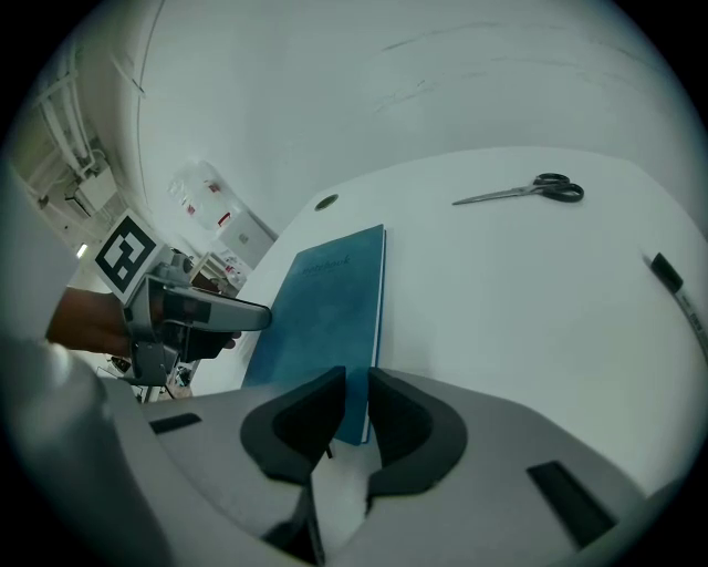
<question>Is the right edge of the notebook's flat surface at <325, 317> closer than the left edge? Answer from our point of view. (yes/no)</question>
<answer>yes</answer>
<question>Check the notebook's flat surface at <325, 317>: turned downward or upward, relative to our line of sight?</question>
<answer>upward</answer>
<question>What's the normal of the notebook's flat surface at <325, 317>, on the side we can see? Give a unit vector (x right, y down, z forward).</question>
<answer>[-0.41, -0.62, -0.67]</answer>
